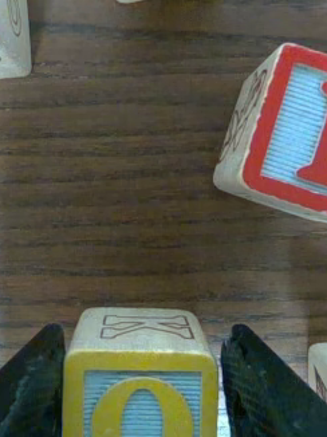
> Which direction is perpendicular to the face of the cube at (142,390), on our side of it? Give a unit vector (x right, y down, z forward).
x=0.07, y=0.03, z=-1.00
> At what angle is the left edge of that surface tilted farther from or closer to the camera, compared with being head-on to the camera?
1° closer to the camera
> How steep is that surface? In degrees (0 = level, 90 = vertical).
2°
